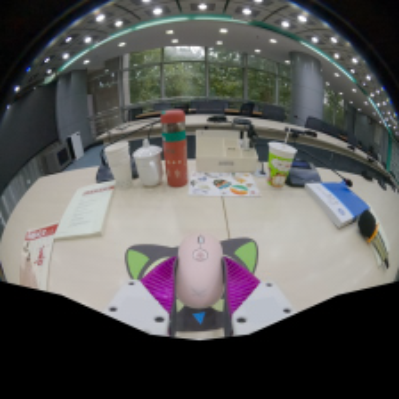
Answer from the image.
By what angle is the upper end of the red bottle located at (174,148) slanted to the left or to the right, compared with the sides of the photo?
5° to the left
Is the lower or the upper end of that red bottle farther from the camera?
the lower end
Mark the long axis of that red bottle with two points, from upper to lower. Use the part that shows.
(172,110) and (178,186)
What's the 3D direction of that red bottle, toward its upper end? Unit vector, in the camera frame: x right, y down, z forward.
[-0.03, -0.84, -0.54]
